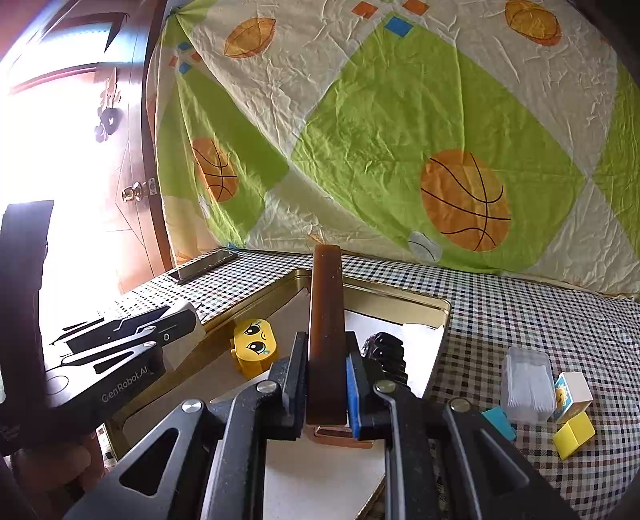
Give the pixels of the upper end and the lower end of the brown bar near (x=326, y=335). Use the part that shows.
(x=327, y=244) and (x=325, y=425)
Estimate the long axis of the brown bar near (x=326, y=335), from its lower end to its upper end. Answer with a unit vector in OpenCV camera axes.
x=0.03, y=-0.75, z=0.66
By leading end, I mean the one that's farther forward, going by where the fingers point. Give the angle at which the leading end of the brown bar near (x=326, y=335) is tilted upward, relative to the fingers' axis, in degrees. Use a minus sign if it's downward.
37
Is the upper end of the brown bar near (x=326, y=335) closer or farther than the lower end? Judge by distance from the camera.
farther
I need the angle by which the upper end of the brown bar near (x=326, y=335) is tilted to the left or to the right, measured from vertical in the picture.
1 degree to the right
